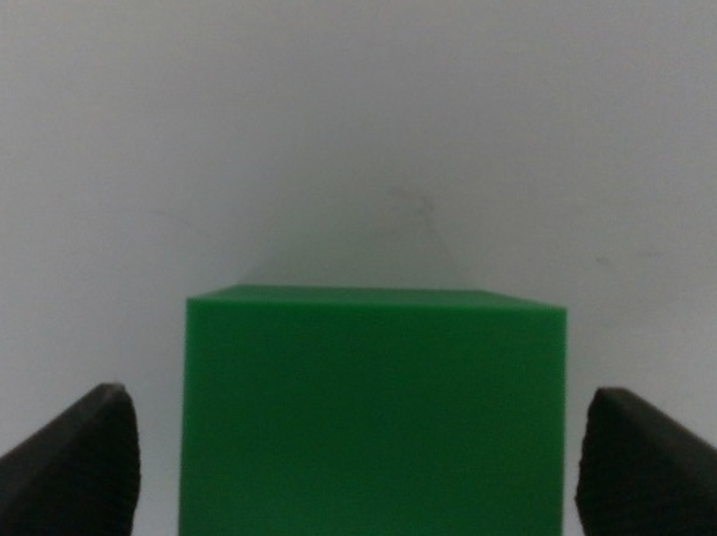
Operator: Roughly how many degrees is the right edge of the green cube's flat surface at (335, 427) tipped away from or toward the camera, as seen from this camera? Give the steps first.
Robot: Normal (right, down, forward): [0.08, -0.01, -1.00]
Result: away by 3°
